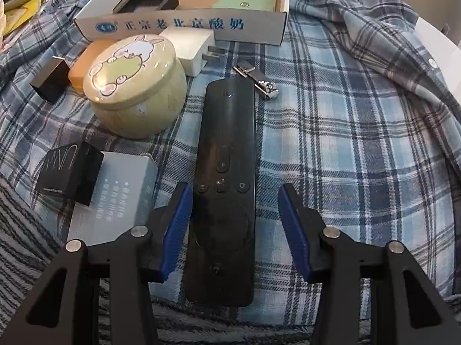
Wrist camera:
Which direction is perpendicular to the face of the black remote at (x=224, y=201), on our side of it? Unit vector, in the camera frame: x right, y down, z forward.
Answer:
x=-0.11, y=-0.35, z=-0.93
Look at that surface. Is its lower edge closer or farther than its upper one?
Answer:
Closer.
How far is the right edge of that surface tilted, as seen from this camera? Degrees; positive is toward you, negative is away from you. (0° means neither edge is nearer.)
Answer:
8
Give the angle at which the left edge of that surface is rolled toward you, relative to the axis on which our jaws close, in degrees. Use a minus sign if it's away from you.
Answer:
-6
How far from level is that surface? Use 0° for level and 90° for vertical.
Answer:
4°.
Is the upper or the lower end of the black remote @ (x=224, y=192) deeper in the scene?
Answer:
Upper.
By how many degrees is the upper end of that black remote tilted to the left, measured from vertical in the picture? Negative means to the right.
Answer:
-4
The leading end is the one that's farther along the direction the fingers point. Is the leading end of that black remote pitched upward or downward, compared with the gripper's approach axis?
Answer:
Up.
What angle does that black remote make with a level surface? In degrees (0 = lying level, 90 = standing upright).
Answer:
1°.
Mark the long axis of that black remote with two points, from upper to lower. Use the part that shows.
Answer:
(x=233, y=76) and (x=216, y=306)
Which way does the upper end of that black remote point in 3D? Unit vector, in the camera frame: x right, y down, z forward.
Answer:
x=0.06, y=-0.93, z=0.35
